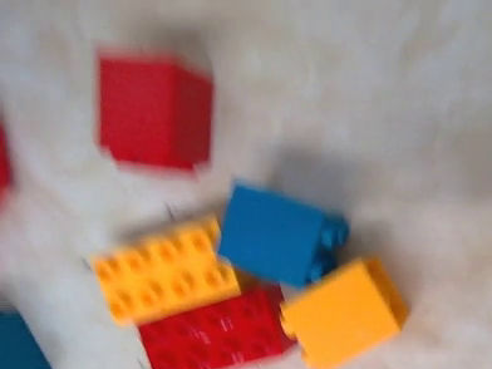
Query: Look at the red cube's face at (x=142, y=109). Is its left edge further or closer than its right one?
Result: Further
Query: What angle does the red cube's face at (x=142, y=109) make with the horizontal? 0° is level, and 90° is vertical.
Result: 1 deg
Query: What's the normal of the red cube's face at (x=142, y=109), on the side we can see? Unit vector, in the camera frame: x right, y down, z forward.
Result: (-0.41, -0.03, -0.91)
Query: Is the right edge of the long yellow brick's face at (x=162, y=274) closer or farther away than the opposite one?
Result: Closer
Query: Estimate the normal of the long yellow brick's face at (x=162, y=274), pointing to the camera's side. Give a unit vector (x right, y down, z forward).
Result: (-0.42, -0.06, -0.91)
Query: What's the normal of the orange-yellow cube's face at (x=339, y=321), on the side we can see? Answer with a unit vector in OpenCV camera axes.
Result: (-0.40, -0.06, -0.91)
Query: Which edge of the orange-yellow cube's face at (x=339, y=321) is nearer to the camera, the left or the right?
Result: Right
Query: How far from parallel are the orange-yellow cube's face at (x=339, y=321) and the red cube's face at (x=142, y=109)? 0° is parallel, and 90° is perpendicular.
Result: 2 deg
